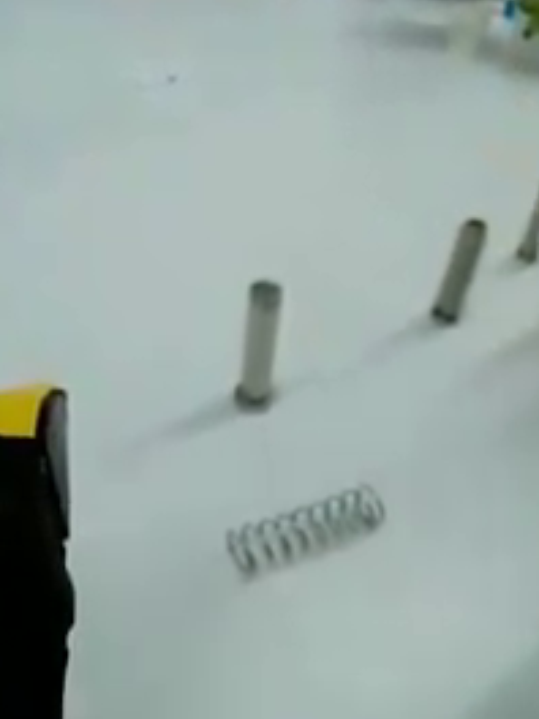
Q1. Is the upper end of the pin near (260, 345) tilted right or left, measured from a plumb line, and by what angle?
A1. right by 1 degree

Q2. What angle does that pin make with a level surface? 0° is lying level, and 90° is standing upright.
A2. 89 degrees

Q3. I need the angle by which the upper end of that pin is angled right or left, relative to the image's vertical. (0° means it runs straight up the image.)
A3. right by 7 degrees

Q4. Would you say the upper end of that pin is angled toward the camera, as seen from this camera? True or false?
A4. true

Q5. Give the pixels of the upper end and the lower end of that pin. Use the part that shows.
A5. (268, 281) and (253, 410)

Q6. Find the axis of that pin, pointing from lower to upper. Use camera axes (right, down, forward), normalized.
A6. (0.10, -0.70, -0.70)

